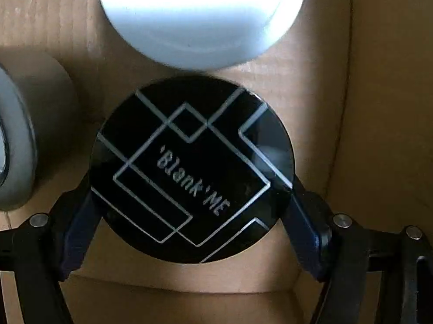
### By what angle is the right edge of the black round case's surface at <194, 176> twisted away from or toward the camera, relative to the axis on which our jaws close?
Toward by 1°.

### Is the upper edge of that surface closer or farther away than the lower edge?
Closer.

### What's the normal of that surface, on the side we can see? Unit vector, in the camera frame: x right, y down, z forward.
x=0.07, y=0.39, z=-0.92

